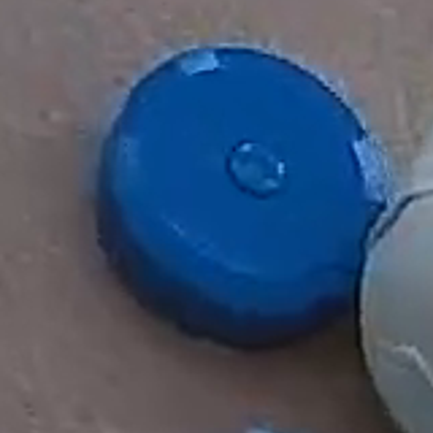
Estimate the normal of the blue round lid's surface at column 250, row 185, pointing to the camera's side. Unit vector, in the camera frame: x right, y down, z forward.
(0.30, -0.49, -0.82)
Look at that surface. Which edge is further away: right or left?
the right edge
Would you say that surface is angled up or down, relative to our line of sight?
up
